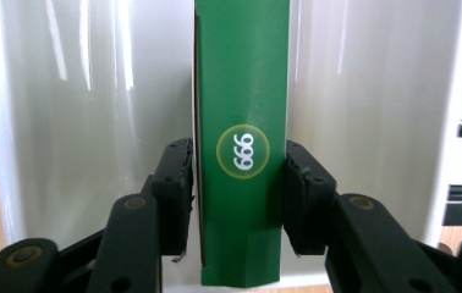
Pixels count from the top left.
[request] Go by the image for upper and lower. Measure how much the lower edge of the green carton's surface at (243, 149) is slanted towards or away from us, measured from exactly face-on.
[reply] Away from us by 9 deg
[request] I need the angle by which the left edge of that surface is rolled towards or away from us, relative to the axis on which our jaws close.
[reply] Towards us by 3 deg
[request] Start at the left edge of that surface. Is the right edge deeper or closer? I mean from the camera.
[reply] Deeper
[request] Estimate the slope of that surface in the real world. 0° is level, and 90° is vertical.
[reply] 4 deg
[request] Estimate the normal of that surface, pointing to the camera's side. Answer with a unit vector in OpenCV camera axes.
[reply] (0.13, 0.15, -0.98)
